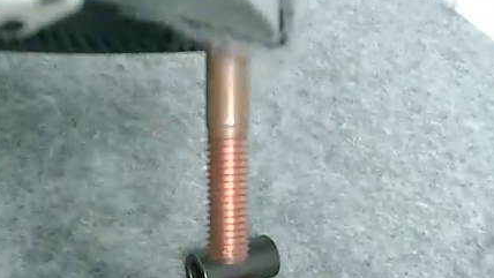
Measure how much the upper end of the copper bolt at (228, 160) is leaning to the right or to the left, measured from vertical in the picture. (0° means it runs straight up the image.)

0°

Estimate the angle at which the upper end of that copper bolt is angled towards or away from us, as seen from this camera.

2° away

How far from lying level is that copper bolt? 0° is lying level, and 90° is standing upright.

42°

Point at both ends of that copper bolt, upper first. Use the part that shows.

(228, 49) and (227, 263)

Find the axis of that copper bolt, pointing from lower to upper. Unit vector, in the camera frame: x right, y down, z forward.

x=0.00, y=-1.00, z=0.07

